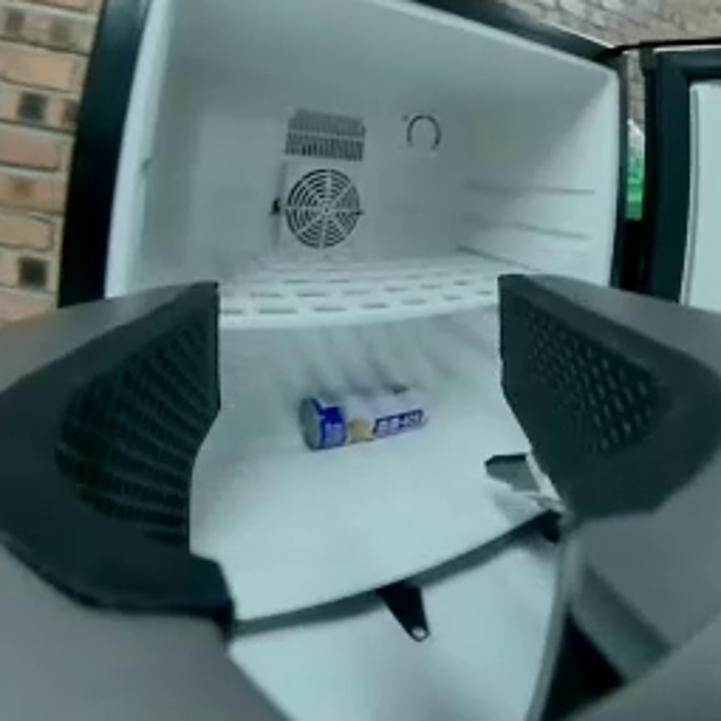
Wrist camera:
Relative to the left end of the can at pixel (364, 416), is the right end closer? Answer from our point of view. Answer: nope
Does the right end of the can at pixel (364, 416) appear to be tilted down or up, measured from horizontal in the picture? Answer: up
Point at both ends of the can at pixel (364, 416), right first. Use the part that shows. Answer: (424, 403) and (302, 425)
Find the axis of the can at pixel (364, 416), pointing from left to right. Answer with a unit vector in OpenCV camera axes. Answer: (0.86, -0.09, 0.50)
